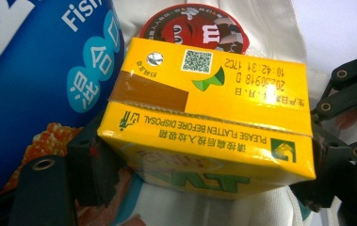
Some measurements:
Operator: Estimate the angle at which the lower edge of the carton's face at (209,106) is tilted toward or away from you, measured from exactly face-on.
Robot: Toward by 25°
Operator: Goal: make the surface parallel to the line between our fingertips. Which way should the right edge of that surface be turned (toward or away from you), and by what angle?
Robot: Turn it away from me by 1°
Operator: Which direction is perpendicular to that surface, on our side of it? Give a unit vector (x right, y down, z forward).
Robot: [-0.02, -0.39, -0.92]
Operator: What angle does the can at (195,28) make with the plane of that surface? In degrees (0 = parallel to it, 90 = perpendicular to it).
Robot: 1°
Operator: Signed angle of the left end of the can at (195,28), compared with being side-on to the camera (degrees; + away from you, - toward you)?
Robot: 3
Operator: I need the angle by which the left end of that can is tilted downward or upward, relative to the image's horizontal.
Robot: Up by 7°
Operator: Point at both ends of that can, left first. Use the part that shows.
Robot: (140,21) and (251,34)
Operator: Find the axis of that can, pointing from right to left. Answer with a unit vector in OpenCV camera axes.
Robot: [-0.99, -0.15, 0.07]
